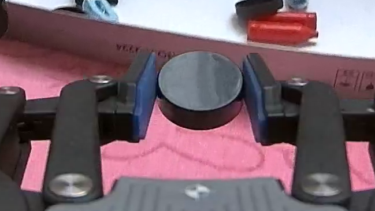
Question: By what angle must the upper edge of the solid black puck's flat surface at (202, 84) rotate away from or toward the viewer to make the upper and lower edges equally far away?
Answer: turn it 44° toward the viewer

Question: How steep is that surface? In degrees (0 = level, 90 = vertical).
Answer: 2°

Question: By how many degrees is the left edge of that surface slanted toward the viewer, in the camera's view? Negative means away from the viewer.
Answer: -2

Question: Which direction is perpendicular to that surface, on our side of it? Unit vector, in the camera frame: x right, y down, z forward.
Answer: (-0.04, -0.65, -0.75)

